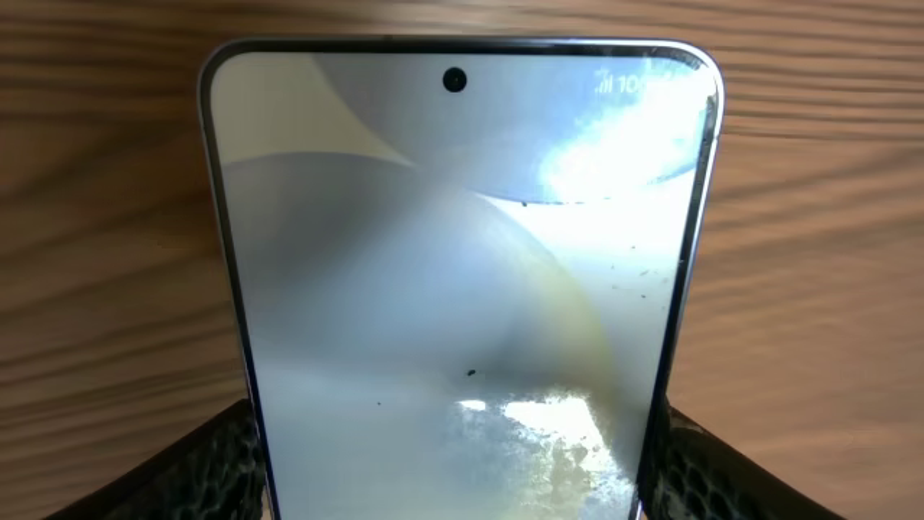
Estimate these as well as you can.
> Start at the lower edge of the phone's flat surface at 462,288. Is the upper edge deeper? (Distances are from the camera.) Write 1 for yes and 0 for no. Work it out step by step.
Normal (right, down, forward): [-0.03, 0.35, -0.94]
Result: 0
